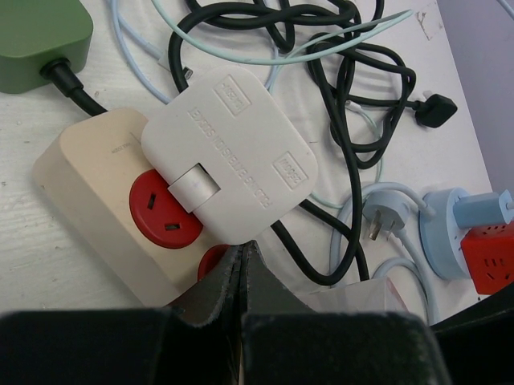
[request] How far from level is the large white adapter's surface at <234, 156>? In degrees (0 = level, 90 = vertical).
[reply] 42 deg.
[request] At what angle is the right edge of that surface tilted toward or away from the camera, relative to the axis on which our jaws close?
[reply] 1 deg toward.
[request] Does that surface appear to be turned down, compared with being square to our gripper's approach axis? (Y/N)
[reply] N
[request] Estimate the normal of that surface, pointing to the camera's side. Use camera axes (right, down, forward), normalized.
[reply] x=-0.01, y=0.16, z=-0.99
